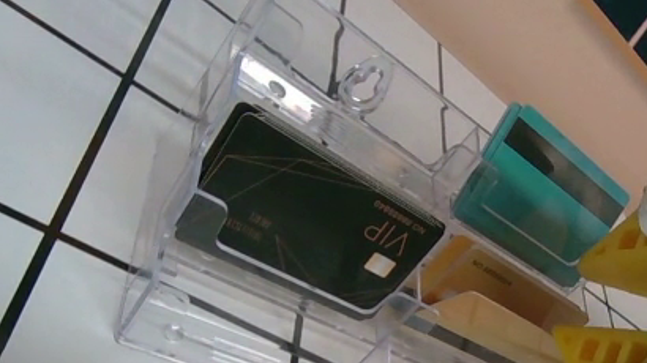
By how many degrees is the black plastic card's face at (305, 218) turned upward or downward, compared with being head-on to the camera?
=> 27° downward.
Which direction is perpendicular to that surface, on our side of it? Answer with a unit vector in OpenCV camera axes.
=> (0.13, 0.41, -0.90)
